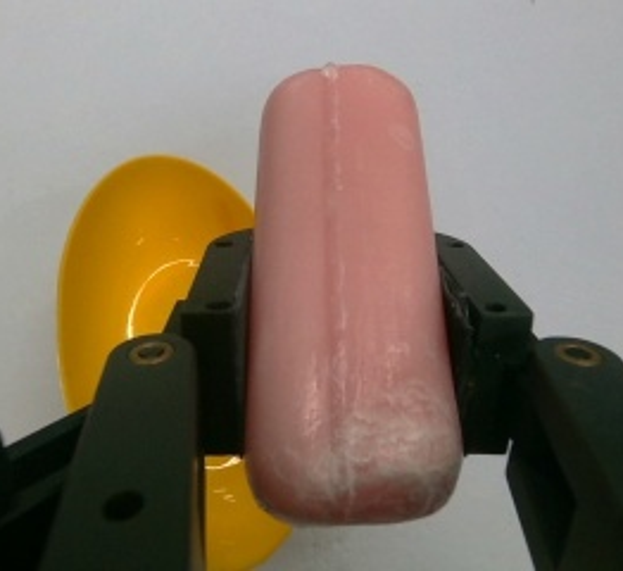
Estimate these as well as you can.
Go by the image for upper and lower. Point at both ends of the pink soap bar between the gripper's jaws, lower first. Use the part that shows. (x=352, y=522) and (x=345, y=68)
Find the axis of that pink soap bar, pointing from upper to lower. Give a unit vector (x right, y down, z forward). [-0.01, 0.92, -0.40]
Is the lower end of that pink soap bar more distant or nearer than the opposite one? Nearer.
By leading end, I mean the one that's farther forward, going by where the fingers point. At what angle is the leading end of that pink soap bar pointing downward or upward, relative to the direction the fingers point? Up by 49°.
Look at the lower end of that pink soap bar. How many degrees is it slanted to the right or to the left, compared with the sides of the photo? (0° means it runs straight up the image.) Right by 1°.
